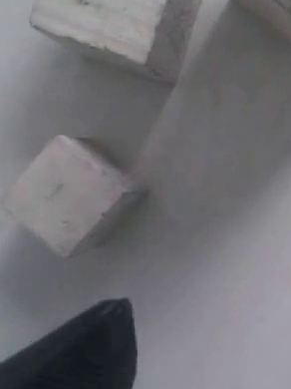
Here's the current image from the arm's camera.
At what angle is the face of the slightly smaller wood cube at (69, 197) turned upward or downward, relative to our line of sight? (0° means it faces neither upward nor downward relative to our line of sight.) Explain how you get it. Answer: Normal (right, down, forward): [-0.28, 0.04, -0.96]
Result: down by 3 degrees
